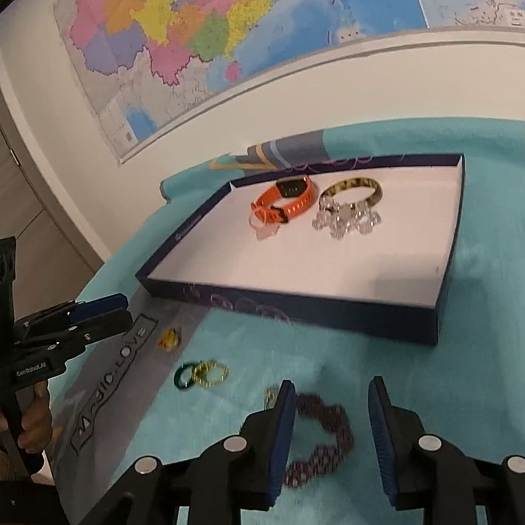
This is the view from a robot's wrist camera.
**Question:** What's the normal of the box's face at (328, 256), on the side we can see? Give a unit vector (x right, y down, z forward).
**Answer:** [-0.45, -0.71, -0.54]

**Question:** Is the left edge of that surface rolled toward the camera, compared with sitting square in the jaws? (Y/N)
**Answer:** N

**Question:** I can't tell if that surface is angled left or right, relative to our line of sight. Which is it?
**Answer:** left

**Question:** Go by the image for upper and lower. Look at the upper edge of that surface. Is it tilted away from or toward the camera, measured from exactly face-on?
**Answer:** away

